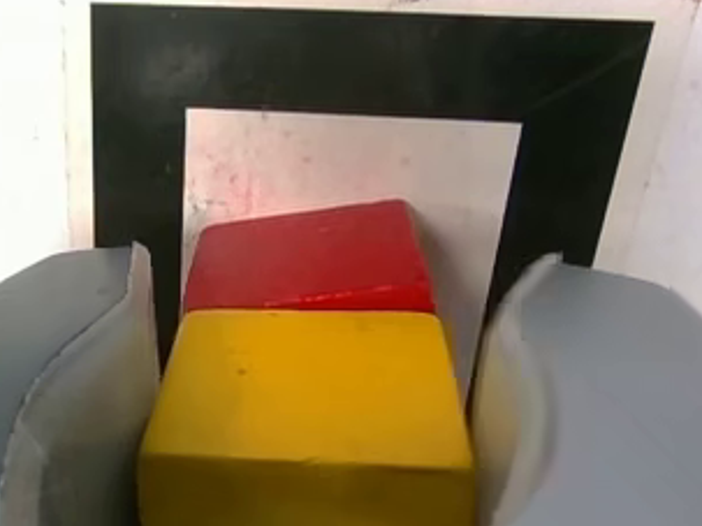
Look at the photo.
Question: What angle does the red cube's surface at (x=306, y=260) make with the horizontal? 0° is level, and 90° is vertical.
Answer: 90 deg

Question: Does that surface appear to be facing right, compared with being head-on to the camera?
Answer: no

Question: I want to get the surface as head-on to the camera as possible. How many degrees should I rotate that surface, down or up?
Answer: turn it down by 68 deg

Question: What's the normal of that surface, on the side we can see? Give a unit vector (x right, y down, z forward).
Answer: x=-0.08, y=-0.92, z=-0.39

